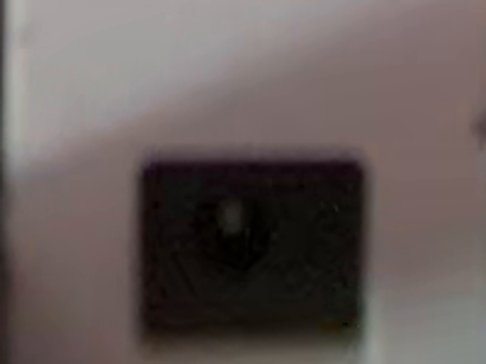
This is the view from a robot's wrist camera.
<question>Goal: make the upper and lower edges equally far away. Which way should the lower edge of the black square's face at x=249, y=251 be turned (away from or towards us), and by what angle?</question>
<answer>turn it 25° towards us</answer>
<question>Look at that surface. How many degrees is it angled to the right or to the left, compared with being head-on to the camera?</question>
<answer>2° right</answer>
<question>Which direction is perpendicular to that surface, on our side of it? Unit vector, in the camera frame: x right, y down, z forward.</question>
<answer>(0.03, 0.39, -0.92)</answer>
